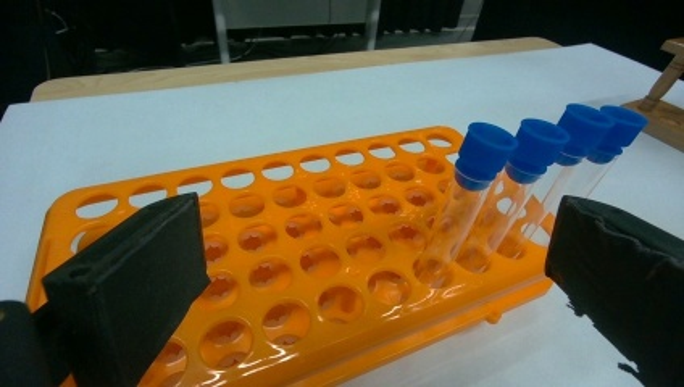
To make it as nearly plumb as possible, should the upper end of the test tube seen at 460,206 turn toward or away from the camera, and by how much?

turn it away from the camera by 5°

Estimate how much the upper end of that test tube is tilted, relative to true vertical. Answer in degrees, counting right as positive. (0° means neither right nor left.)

0

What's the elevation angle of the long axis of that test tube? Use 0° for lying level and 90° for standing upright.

85°

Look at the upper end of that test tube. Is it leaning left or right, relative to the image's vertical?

right

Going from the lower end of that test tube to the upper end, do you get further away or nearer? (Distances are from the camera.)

nearer

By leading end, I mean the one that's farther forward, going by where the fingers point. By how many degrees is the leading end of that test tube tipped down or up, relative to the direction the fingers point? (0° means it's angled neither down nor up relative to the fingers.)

down by 61°

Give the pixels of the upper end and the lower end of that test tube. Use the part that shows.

496,126 and 426,283

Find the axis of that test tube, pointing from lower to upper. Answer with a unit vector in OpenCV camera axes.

(0.05, -0.69, -0.73)

